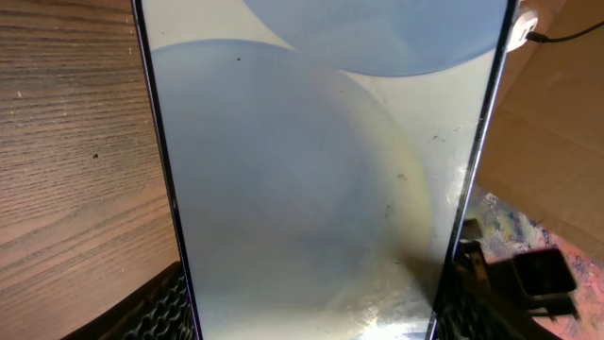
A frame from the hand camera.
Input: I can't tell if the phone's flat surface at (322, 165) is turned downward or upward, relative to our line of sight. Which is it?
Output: down
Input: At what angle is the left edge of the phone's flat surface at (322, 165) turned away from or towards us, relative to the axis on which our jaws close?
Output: away by 1°
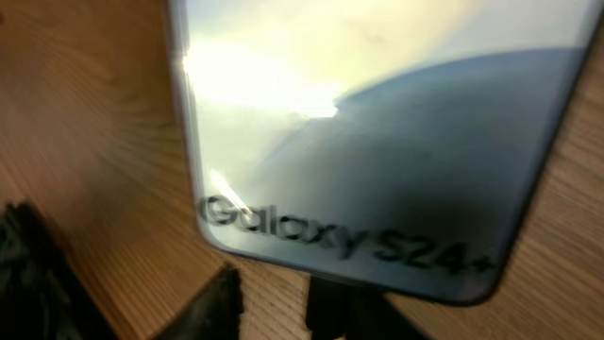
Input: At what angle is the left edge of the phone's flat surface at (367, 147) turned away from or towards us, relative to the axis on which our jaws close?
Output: away by 15°
